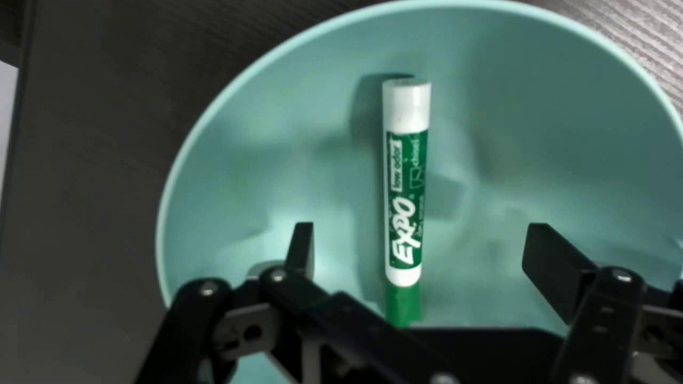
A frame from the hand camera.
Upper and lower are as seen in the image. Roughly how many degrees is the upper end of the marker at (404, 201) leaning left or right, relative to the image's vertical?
right by 1 degree
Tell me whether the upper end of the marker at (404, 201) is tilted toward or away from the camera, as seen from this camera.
toward
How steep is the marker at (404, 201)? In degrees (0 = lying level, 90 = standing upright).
0 degrees
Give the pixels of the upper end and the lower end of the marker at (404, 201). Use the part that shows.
(407, 78) and (401, 326)
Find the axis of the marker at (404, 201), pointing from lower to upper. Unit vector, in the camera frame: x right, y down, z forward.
x=-0.05, y=-0.89, z=-0.45
